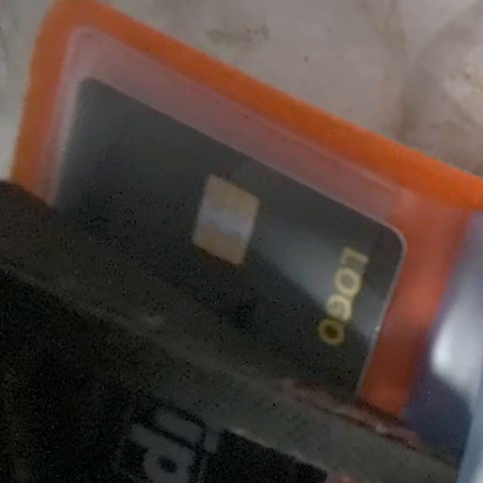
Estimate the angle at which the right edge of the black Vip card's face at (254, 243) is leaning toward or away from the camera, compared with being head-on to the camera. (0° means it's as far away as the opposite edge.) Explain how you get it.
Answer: Normal (right, down, forward): x=-0.67, y=0.04, z=-0.74
Result: 41° toward
